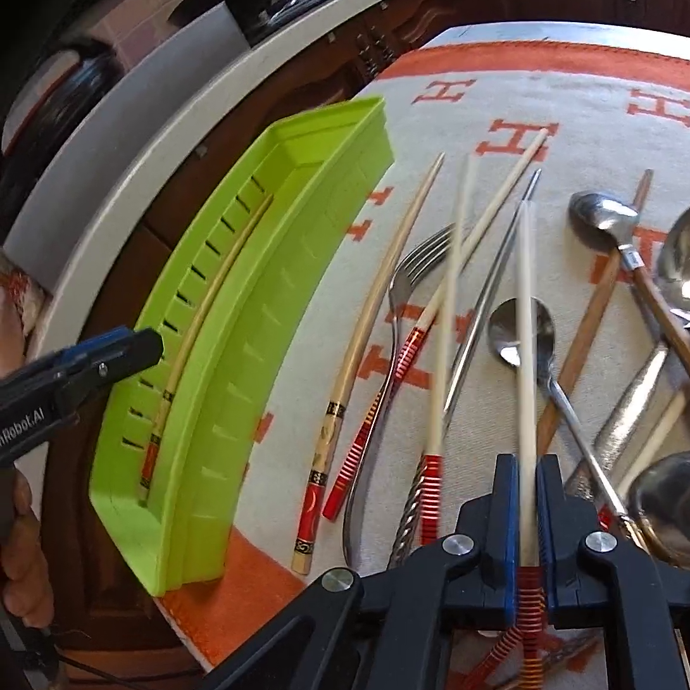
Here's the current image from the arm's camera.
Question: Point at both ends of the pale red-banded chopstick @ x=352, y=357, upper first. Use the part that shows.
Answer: x=442, y=153 and x=298, y=573

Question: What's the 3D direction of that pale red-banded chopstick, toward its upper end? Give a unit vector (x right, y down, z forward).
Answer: (0.33, -0.89, 0.30)

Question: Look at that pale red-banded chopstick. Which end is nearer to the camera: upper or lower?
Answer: The lower end.

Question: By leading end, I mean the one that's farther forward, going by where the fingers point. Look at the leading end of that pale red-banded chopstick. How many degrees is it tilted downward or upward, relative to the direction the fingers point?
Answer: Upward by 54 degrees.

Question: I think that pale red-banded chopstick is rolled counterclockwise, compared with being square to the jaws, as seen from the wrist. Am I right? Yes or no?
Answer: No.

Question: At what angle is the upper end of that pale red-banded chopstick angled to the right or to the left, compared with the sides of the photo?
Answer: To the right by 19 degrees.

